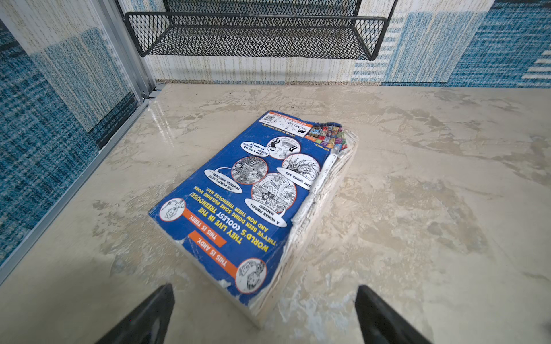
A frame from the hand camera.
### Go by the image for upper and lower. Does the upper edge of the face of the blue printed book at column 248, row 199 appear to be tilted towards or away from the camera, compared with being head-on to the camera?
away from the camera

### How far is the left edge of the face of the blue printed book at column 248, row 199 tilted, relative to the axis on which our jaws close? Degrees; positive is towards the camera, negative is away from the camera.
-4

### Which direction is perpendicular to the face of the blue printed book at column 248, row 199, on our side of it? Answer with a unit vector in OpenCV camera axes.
[-0.02, -0.69, -0.72]

